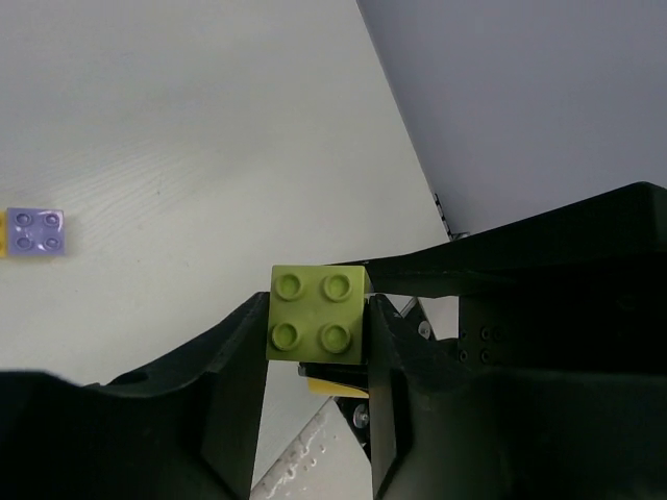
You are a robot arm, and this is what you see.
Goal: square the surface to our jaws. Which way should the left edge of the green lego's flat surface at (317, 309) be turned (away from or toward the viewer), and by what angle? turn it 6° toward the viewer
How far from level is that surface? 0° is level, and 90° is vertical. 49°
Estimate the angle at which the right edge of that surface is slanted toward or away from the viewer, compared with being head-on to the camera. 7° toward the viewer
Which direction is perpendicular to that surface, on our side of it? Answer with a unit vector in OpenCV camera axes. [-0.09, -0.23, -0.97]
